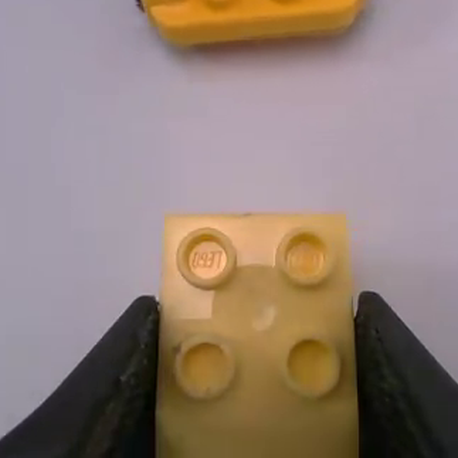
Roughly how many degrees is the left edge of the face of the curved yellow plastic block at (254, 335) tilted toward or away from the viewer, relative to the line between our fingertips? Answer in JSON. {"direction": "toward", "degrees": 1}
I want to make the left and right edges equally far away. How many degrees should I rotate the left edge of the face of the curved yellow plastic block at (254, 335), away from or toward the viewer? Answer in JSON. {"turn": "none", "degrees": 0}
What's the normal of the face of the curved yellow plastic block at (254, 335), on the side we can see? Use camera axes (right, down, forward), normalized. x=-0.04, y=-0.15, z=-0.99
